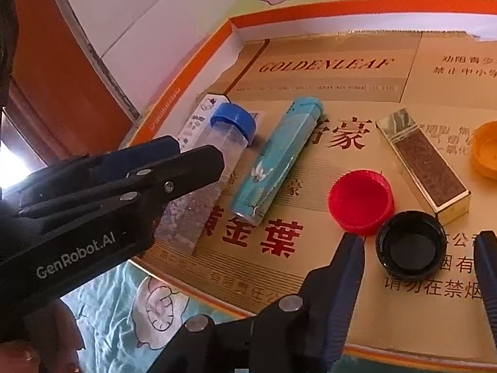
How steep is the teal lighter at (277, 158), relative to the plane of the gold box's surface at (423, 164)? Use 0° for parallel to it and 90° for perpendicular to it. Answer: 1°
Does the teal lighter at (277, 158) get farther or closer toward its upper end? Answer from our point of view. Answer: farther
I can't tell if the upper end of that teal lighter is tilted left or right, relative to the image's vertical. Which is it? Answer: right
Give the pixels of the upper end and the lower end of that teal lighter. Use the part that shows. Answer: (314, 96) and (243, 222)
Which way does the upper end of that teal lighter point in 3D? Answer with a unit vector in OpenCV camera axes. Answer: (0.49, -0.84, 0.25)
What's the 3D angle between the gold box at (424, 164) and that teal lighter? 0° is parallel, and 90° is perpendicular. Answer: 45°
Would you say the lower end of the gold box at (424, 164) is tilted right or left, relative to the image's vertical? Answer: right
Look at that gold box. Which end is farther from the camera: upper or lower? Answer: upper
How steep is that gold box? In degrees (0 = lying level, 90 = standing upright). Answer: 2°
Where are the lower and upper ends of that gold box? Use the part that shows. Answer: (460, 217) and (388, 112)
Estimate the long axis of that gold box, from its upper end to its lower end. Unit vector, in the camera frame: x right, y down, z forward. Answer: (0.17, 0.76, -0.63)
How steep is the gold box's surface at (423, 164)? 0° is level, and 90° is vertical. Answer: 3°
